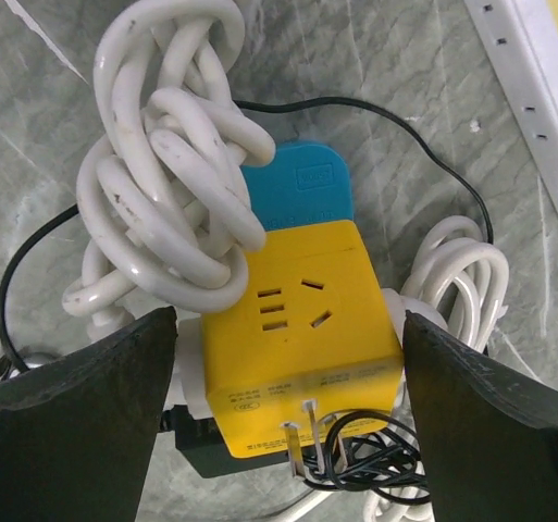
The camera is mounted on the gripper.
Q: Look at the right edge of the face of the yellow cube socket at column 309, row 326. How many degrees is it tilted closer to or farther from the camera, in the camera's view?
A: Closer by 2°.
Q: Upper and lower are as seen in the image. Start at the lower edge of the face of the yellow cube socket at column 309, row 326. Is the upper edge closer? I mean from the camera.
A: No.
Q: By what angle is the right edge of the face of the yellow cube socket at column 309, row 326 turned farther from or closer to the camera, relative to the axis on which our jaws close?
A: Closer by 2°.
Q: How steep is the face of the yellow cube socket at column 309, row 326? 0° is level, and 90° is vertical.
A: 55°.
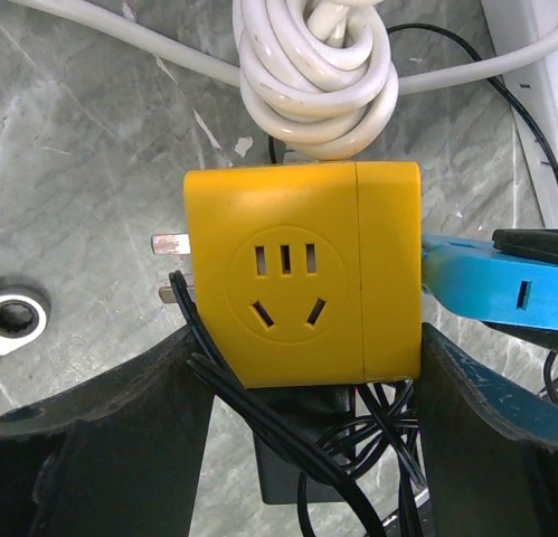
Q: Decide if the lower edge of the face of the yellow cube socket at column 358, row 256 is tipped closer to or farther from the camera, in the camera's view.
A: Farther.
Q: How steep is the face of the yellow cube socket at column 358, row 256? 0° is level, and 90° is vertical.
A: 25°.
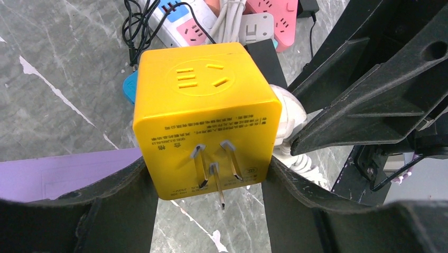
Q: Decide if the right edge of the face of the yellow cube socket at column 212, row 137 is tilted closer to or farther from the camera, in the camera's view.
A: Farther.
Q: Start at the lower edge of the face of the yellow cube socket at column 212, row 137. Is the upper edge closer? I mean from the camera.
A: Yes.
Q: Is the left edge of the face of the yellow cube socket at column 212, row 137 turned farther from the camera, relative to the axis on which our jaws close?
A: No.
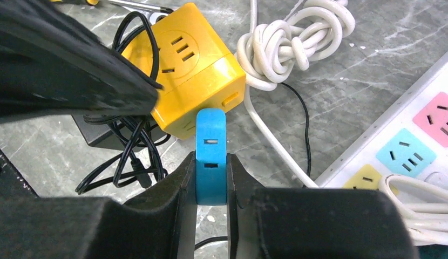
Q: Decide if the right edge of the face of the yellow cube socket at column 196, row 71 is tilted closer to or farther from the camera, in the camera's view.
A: Closer.
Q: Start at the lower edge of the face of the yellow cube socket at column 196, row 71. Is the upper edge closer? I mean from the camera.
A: No.
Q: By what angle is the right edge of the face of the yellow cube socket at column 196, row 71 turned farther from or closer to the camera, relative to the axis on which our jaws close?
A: Closer by 4°.
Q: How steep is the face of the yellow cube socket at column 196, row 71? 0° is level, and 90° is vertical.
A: 8°.
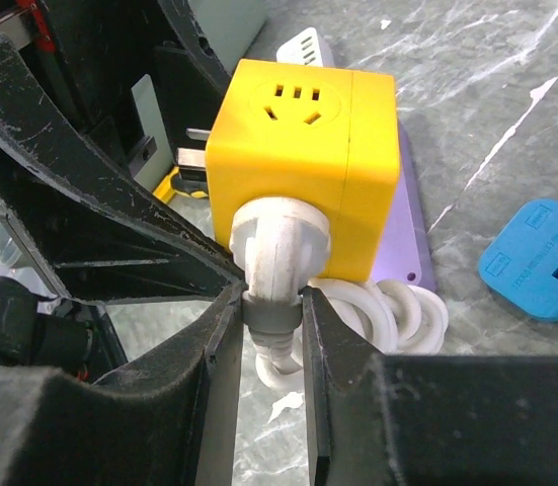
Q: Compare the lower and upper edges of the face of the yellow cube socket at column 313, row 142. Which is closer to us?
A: Lower.
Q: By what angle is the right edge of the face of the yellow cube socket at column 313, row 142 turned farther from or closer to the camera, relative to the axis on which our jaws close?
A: Farther by 3°.
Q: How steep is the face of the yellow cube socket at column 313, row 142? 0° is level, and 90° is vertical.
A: 39°.
